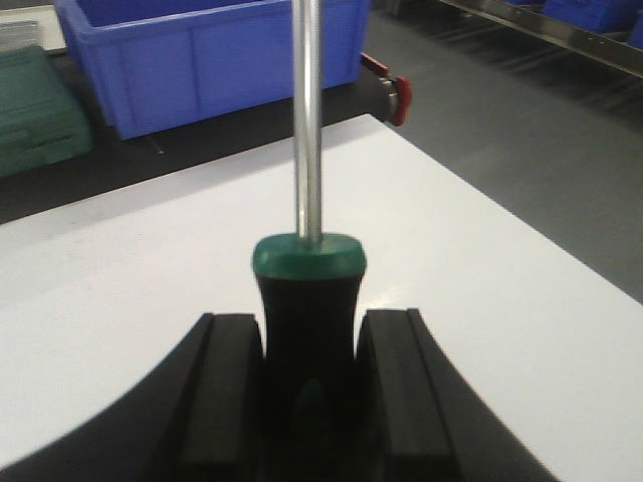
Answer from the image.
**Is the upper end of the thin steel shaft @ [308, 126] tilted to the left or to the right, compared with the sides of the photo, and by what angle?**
1° left

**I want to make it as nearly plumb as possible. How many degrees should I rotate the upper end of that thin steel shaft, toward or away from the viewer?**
turn it 33° toward the viewer

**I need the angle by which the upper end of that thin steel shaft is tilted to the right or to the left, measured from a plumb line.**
3° left

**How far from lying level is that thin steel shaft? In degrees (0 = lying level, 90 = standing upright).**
57°

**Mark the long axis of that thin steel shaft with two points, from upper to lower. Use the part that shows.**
[306, 0] and [310, 241]

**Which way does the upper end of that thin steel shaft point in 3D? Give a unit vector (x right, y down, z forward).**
[-0.01, -0.98, -0.19]

